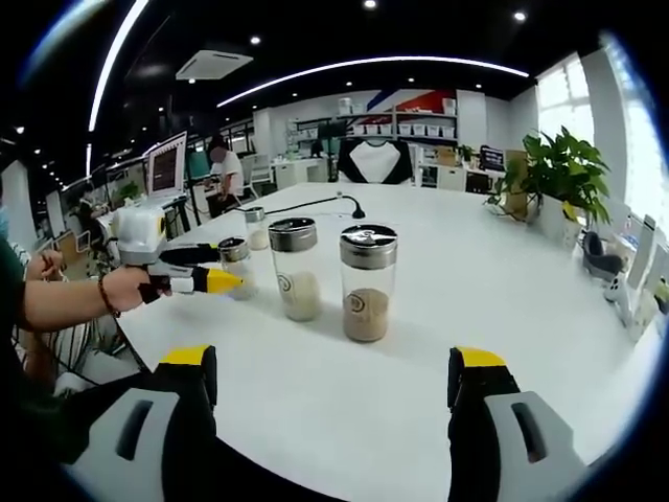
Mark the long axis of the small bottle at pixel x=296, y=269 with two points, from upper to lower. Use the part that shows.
x=290, y=218 and x=303, y=321
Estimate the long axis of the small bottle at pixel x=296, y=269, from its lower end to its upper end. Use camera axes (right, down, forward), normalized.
[-0.03, -0.91, -0.41]
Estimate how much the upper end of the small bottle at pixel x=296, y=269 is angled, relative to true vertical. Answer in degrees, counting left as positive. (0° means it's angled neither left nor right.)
-2
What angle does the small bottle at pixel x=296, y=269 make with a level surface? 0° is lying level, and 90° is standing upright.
87 degrees
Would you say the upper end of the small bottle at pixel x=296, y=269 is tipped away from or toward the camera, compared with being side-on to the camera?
toward
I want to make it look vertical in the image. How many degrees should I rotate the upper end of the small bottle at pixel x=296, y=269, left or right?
turn it right by 7 degrees
